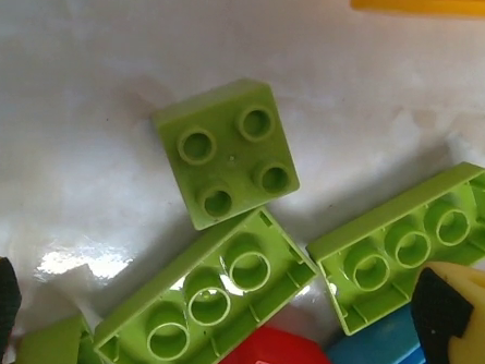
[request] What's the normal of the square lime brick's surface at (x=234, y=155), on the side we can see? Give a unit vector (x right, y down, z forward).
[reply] [0.23, 0.31, -0.92]
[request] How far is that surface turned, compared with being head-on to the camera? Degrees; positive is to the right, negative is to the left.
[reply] 13
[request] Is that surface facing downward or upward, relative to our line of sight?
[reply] down
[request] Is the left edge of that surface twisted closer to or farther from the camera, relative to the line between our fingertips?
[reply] closer
